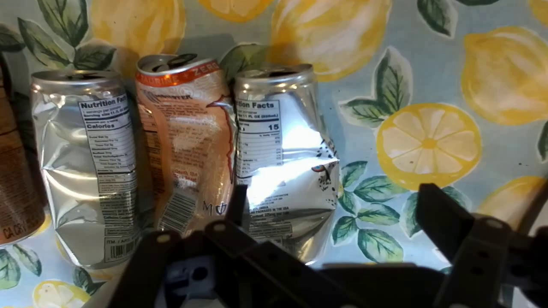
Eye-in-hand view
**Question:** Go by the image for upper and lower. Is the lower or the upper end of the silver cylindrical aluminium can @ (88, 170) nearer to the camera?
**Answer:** the upper end

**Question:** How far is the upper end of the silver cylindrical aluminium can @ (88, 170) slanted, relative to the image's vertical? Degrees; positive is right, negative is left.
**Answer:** -6

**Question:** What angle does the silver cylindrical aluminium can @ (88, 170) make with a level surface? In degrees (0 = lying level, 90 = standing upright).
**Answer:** 1 degree

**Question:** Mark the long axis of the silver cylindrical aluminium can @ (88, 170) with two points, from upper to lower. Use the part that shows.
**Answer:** (78, 70) and (98, 269)

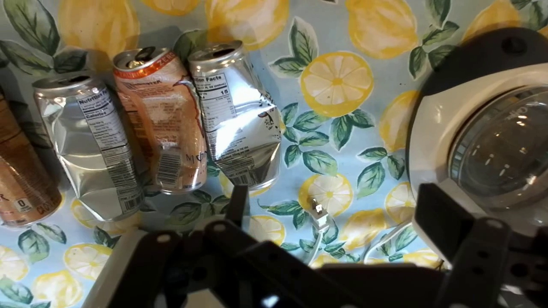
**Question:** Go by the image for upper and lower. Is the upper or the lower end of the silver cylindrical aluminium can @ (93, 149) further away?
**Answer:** the lower end

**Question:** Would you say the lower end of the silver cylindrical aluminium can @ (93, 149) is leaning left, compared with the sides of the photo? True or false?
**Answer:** false

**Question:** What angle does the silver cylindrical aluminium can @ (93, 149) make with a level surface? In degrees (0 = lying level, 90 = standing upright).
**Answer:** 3 degrees

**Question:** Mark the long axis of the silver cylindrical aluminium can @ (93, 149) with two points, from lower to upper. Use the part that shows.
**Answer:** (121, 218) and (62, 73)

